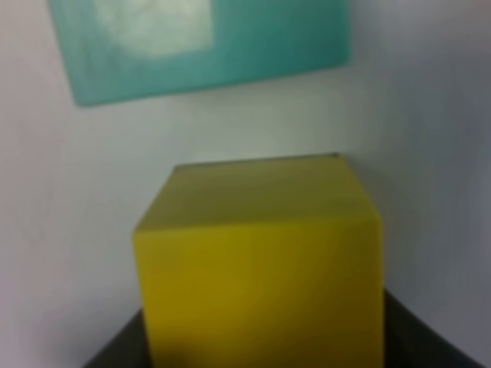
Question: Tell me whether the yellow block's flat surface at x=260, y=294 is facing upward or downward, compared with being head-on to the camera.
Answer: Down

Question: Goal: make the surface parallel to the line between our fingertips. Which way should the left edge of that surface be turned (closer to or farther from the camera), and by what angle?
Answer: Turn it 2 degrees closer to the camera

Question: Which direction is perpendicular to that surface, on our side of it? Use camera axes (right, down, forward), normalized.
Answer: x=-0.01, y=0.30, z=-0.96

